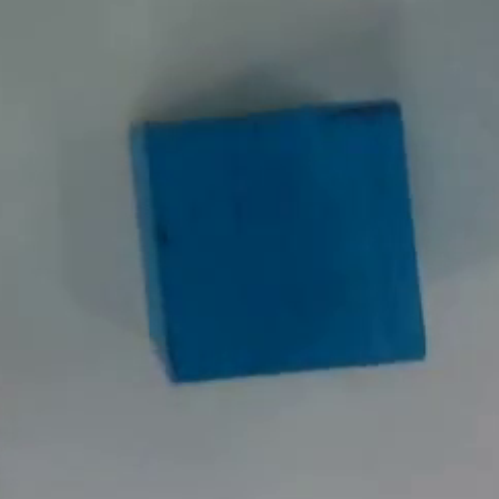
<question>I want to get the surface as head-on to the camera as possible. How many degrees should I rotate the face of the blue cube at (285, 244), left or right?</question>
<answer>turn it left by 8 degrees</answer>
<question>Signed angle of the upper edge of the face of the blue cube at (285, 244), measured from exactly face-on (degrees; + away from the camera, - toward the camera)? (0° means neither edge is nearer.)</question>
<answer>-5</answer>
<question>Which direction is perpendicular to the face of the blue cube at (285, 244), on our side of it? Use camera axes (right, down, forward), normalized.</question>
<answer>x=0.12, y=0.09, z=-0.99</answer>
